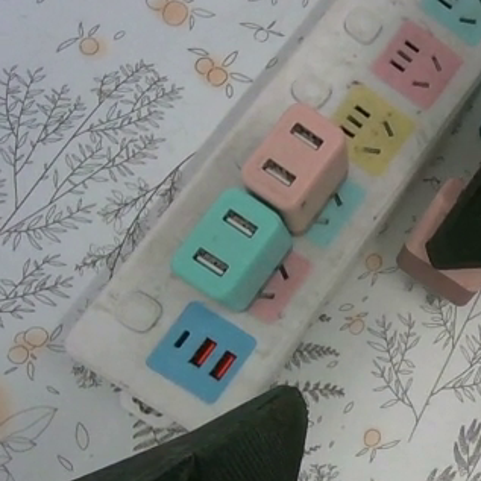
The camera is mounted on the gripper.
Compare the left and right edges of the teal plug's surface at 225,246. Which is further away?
Left.

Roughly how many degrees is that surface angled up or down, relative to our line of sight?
12° up.

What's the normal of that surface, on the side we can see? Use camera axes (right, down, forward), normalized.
(-0.15, -0.21, -0.97)

